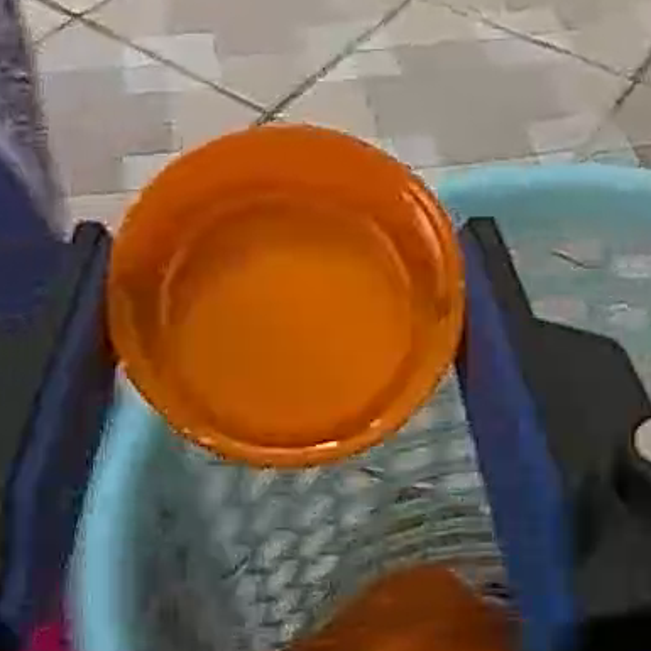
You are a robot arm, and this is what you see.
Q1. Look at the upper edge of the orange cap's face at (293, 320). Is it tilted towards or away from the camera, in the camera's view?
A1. Away from the camera.

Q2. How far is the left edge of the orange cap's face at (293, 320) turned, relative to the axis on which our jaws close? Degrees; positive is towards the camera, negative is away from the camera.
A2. -2

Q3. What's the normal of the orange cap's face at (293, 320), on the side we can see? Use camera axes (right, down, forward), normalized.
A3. (0.01, -0.17, -0.99)

